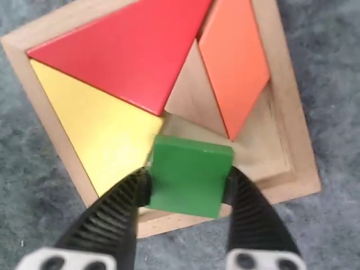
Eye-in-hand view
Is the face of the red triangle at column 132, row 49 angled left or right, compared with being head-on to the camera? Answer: Left.
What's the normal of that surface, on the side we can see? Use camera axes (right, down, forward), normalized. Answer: (-0.12, 0.30, -0.94)
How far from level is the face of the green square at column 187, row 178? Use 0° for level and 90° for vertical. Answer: 4 deg.
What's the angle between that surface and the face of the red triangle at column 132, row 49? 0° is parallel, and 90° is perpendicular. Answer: 4 deg.
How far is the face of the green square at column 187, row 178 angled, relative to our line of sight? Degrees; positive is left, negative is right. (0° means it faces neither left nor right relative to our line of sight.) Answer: 3
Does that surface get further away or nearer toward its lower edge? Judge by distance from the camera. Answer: Further away.
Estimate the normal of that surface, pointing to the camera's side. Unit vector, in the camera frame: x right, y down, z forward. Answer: (-0.08, 0.26, -0.96)
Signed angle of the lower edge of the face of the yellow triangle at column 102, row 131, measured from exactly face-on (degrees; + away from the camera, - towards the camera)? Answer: 19
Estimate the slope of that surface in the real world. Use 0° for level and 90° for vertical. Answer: 0 deg.
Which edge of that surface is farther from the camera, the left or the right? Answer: Left.
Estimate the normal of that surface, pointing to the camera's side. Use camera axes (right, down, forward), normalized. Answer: (-0.11, 0.31, -0.94)
